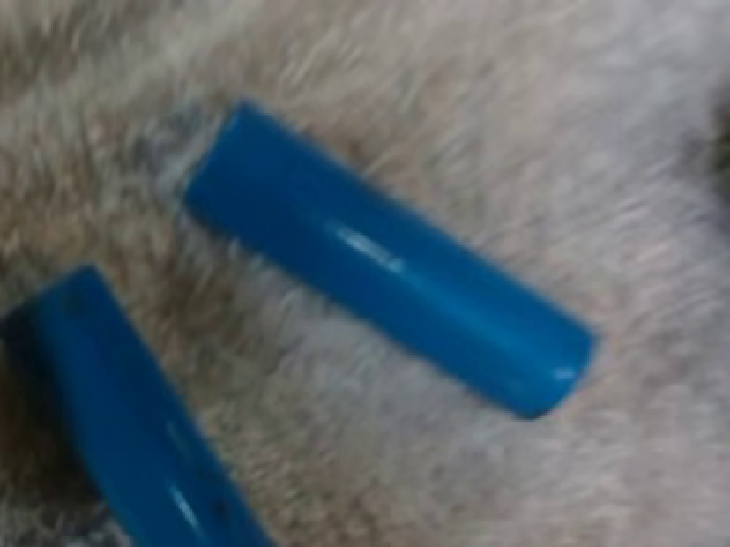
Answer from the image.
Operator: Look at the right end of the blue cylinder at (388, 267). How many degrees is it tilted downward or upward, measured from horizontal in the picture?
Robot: 34° down.
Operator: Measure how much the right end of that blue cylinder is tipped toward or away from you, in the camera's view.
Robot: 11° away.
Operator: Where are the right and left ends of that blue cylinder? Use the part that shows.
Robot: (571, 391) and (211, 146)
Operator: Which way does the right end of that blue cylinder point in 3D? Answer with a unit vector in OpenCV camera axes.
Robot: (0.81, 0.56, 0.18)
